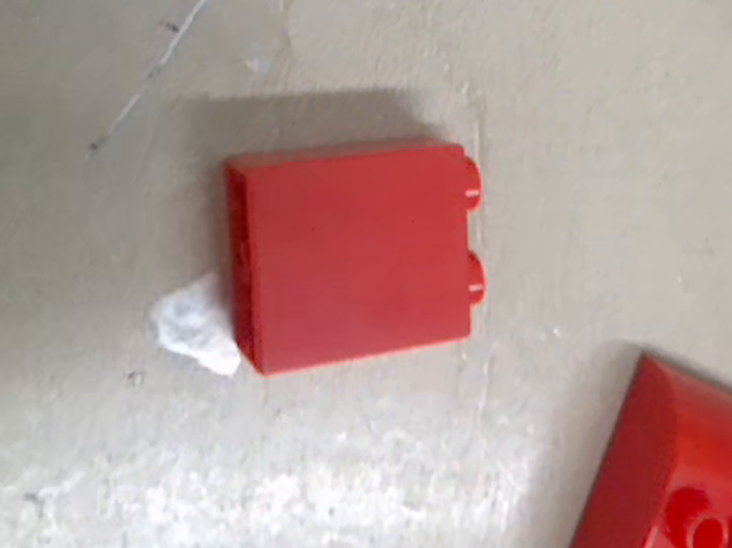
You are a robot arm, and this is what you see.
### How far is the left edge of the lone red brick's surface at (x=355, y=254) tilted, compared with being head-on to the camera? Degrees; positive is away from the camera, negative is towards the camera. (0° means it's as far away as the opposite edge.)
-21

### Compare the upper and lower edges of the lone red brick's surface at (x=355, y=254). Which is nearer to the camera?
Upper.

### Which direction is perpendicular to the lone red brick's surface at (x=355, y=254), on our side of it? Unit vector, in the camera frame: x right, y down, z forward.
x=0.36, y=0.22, z=-0.91

